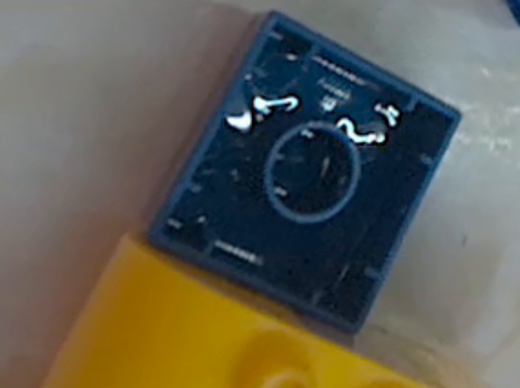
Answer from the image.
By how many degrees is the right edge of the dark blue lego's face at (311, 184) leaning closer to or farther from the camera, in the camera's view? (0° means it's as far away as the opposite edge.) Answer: Farther from the camera by 5 degrees.
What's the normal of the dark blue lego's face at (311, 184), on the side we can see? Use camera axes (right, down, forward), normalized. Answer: (0.04, 0.02, -1.00)
